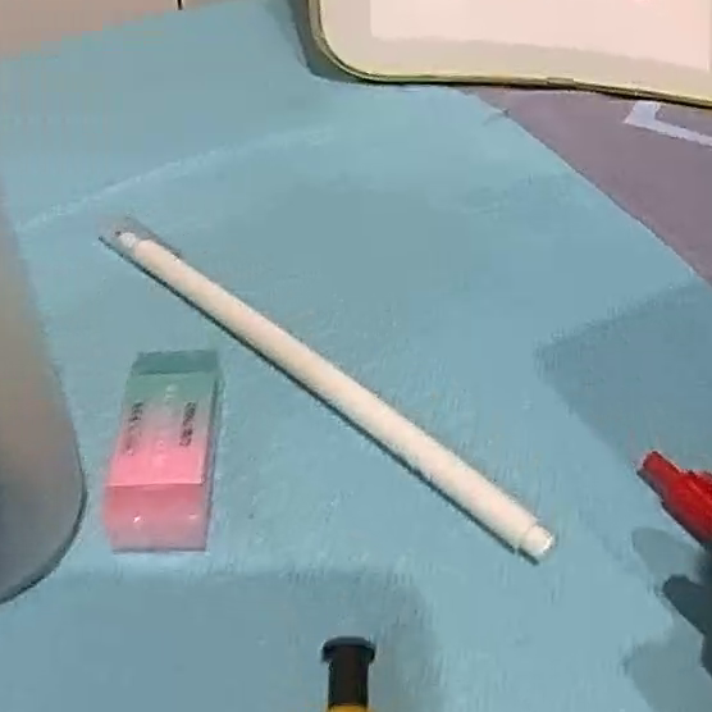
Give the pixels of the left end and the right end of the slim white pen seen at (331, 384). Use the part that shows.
(107, 228) and (547, 553)
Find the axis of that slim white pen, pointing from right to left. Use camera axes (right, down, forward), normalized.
(-0.70, -0.51, 0.50)
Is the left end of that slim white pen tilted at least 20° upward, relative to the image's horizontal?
yes
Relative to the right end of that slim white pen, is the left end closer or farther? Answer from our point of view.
farther
